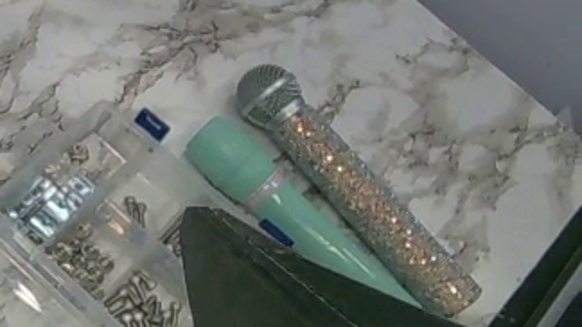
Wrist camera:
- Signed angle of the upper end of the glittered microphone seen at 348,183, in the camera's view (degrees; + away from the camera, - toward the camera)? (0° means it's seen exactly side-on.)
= -4
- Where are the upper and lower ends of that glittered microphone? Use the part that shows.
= 246,74 and 464,308
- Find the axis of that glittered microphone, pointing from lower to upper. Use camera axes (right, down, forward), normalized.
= (-0.65, -0.76, 0.00)
